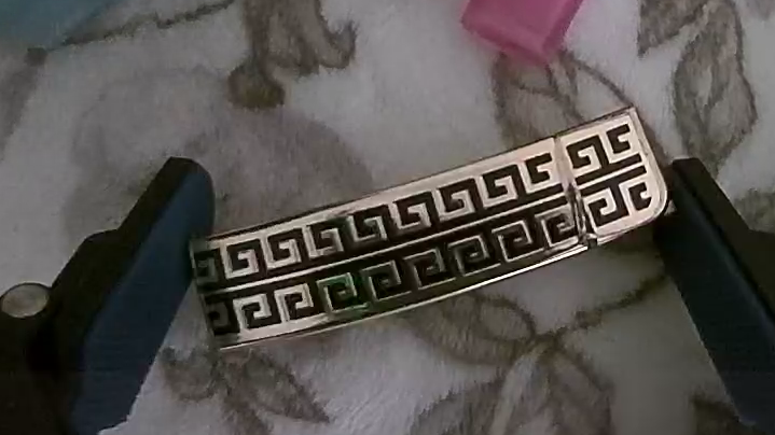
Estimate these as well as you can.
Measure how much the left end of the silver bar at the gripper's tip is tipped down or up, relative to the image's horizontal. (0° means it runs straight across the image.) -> Down by 17 degrees.
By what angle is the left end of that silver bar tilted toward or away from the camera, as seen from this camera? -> Away from the camera by 2 degrees.
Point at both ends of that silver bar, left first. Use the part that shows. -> (199, 300) and (656, 158)
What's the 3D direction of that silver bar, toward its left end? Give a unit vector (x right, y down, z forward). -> (-0.95, 0.30, 0.08)
